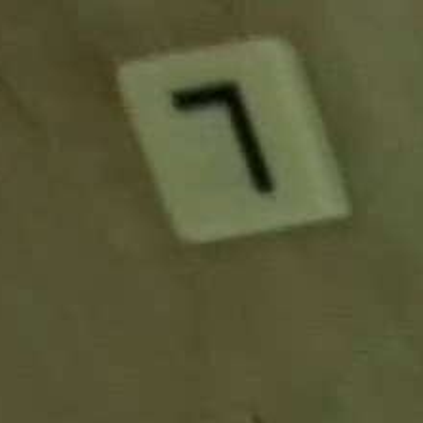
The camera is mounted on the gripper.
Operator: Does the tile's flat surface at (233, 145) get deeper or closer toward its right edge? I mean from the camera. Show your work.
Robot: Normal (right, down, forward): [-0.50, 0.06, -0.86]
Result: closer
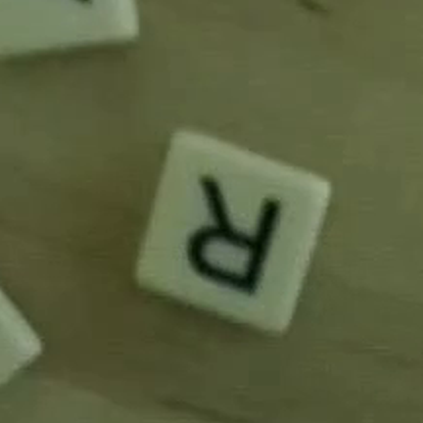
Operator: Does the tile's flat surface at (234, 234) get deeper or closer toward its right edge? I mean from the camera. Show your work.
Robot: Normal (right, down, forward): [-0.24, 0.12, -0.96]
Result: closer
